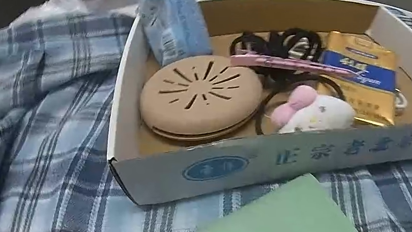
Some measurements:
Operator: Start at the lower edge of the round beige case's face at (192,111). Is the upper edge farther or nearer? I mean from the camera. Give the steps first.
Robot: Normal (right, down, forward): x=-0.04, y=-0.75, z=-0.66
Result: farther
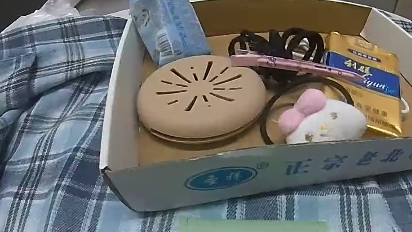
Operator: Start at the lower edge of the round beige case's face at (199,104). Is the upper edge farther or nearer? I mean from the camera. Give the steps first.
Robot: Normal (right, down, forward): x=-0.03, y=-0.74, z=-0.68
Result: farther
